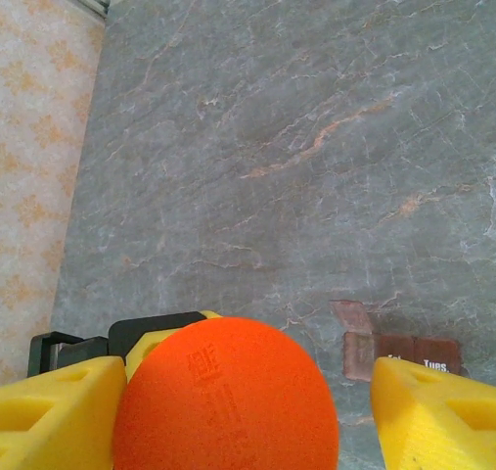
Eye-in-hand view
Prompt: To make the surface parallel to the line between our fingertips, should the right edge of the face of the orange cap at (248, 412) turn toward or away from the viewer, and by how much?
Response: Turn it toward the viewer by 1 deg

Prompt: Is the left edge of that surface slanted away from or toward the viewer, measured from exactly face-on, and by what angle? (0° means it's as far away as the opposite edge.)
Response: Toward by 1 deg

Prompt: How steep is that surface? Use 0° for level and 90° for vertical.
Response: 38 deg

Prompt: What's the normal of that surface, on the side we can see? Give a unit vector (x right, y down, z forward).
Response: x=0.01, y=-0.38, z=-0.93

